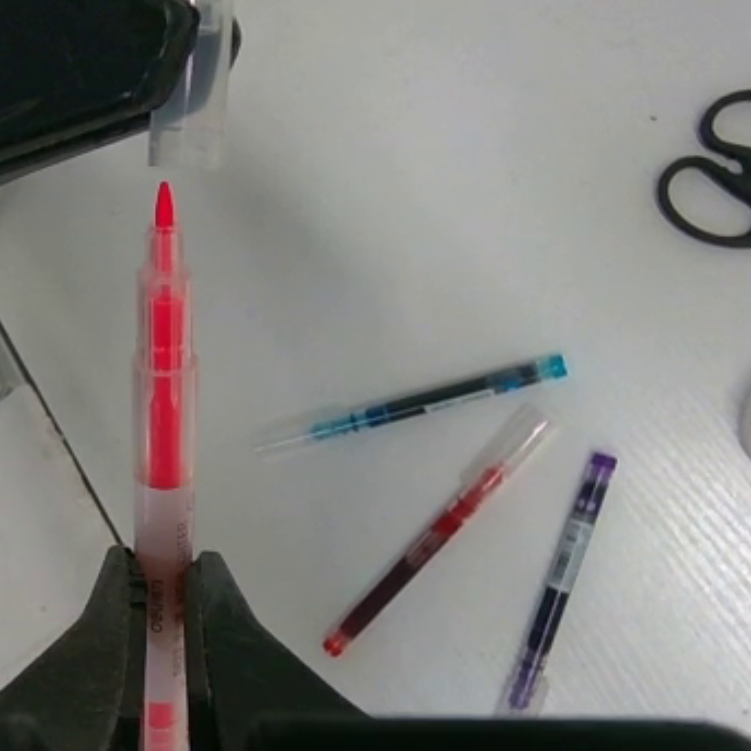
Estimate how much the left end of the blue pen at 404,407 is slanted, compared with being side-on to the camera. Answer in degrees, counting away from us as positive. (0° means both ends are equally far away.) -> 13
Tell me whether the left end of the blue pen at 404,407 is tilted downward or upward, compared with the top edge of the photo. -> down
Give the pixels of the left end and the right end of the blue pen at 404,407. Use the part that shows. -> 255,445 and 566,365
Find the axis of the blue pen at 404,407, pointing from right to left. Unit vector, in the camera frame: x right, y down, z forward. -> [-0.93, 0.26, 0.24]
